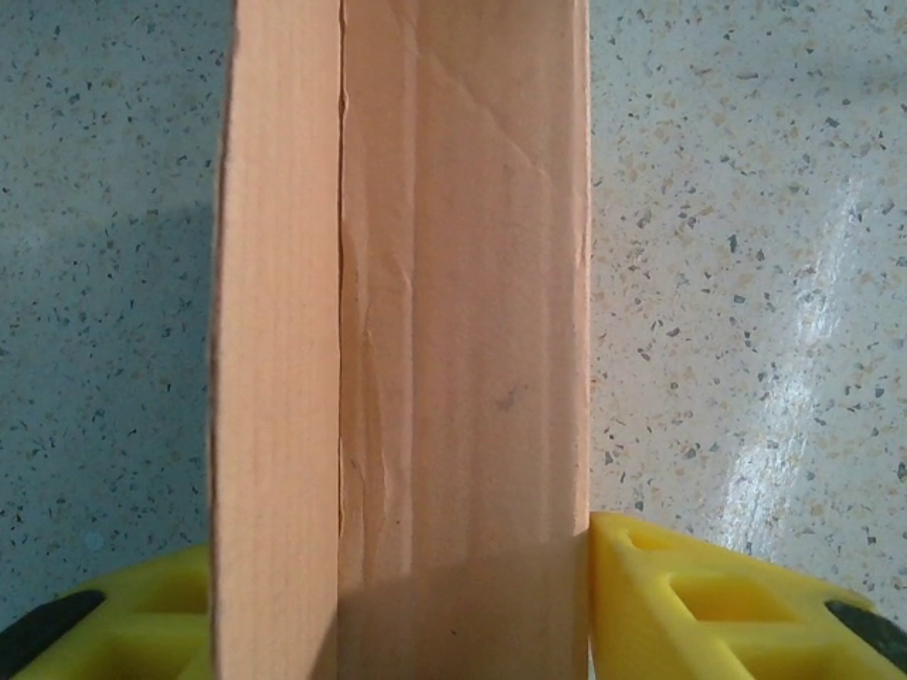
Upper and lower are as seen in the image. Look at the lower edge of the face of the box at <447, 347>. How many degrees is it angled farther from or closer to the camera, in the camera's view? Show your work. Normal (right, down, forward): (-0.02, -0.05, -1.00)
Result: closer by 2°
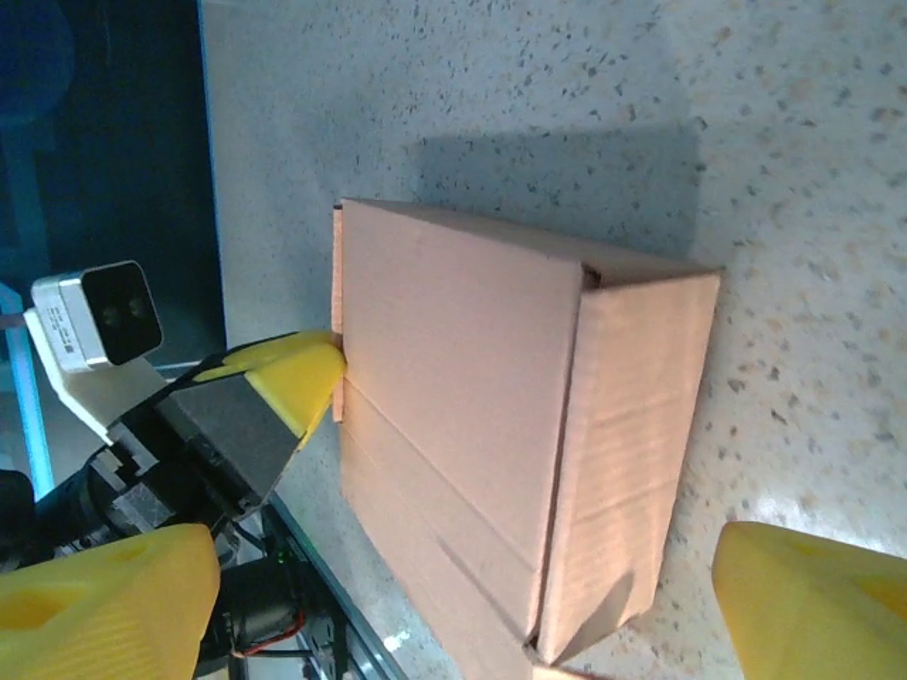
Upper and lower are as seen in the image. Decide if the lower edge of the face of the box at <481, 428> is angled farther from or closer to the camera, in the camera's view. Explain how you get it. Normal (right, down, forward): (-0.87, 0.08, -0.49)
Result: farther
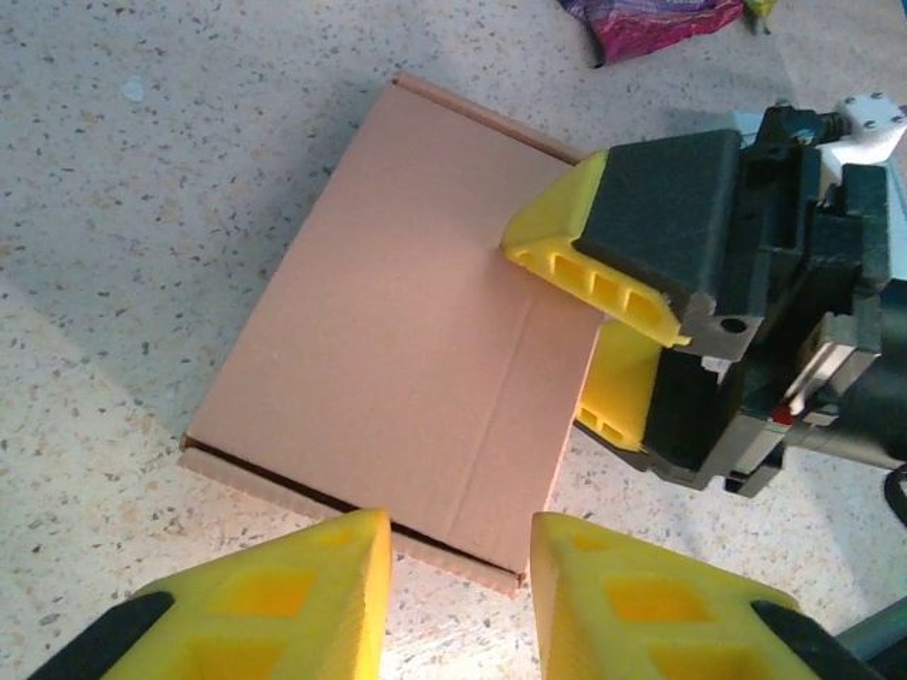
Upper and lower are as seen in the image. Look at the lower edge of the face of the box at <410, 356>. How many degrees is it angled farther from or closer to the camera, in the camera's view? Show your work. Normal (right, down, forward): (0.17, -0.31, -0.93)
Result: closer by 17°
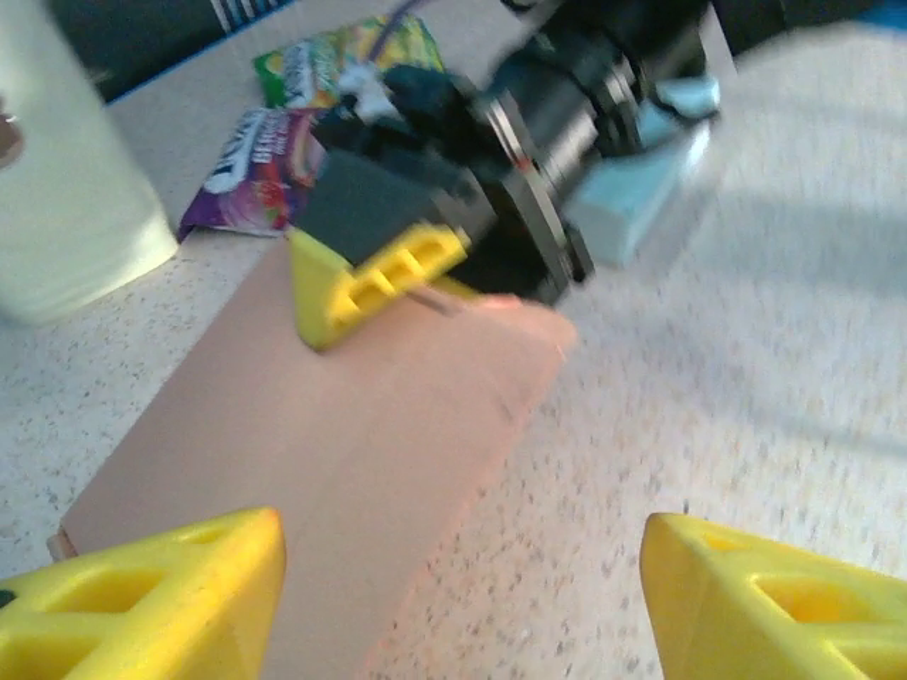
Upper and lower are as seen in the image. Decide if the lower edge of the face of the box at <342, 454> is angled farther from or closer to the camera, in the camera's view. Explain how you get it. Normal (right, down, forward): (-0.40, -0.45, -0.80)
Result: closer
